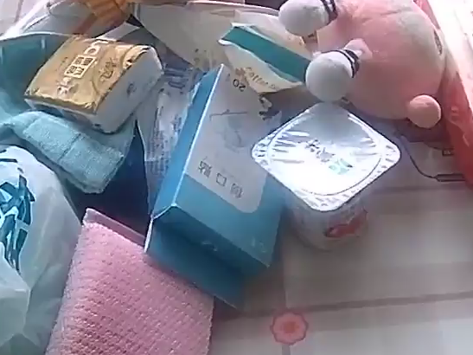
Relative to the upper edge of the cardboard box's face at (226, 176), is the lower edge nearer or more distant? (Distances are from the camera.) Nearer
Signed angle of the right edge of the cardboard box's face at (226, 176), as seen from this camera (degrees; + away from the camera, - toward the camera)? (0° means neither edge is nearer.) 42
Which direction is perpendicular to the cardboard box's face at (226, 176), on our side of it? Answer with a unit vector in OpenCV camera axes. [0.63, -0.35, -0.69]
